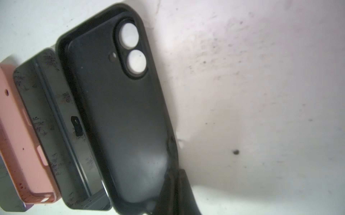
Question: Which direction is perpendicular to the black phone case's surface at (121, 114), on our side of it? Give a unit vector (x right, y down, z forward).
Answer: [-0.24, 0.19, -0.95]

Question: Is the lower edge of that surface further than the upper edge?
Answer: Yes.

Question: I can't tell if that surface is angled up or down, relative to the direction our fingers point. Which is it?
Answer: Up.

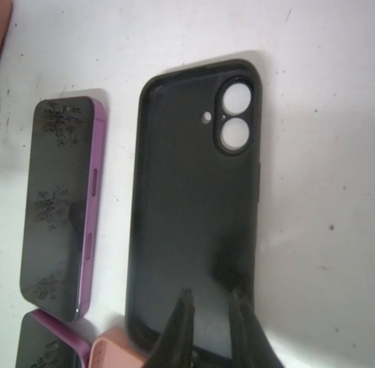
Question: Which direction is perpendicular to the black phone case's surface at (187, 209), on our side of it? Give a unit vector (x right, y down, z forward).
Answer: [-0.44, -0.05, -0.90]

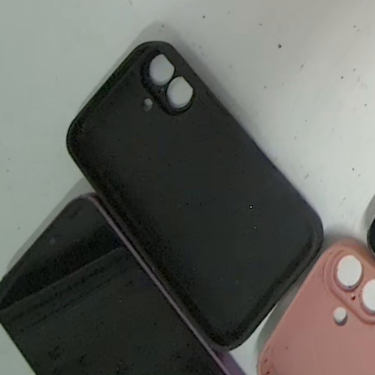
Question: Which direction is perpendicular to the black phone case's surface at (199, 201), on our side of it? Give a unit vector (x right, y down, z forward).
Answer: [-0.58, 0.11, -0.81]

